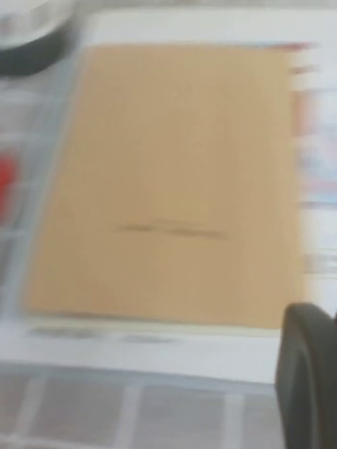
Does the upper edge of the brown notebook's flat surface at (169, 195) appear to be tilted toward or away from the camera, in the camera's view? Away
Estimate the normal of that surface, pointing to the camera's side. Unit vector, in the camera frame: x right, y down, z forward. x=0.12, y=-0.61, z=-0.78
